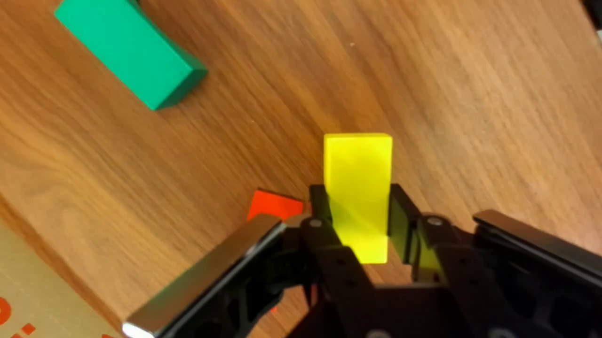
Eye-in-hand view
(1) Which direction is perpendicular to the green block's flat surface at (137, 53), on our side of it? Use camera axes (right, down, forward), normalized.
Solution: [-0.03, 0.27, -0.96]
